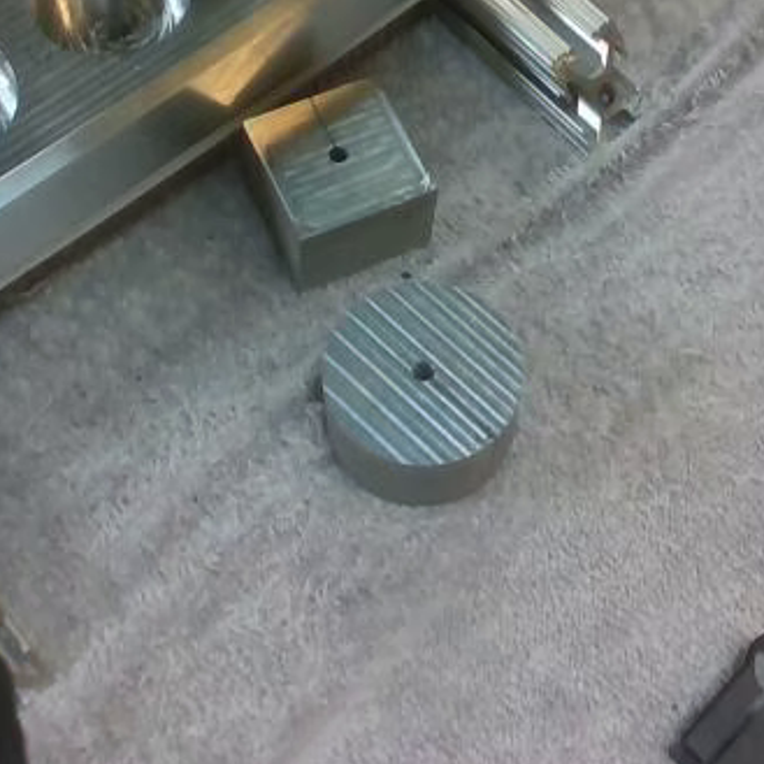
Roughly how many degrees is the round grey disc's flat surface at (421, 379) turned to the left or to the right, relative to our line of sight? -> to the right by 2°
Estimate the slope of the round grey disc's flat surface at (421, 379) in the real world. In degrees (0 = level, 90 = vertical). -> 1°
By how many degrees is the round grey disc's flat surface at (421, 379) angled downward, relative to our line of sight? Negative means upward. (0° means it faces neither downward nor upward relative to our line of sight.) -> -23
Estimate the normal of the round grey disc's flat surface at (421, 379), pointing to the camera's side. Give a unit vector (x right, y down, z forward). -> [0.01, -0.38, -0.92]
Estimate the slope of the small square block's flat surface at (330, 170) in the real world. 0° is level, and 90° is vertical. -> 0°
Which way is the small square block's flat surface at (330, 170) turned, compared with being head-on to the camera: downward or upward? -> upward
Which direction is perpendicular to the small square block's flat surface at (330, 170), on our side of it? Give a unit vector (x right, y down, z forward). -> [0.01, -0.39, -0.92]
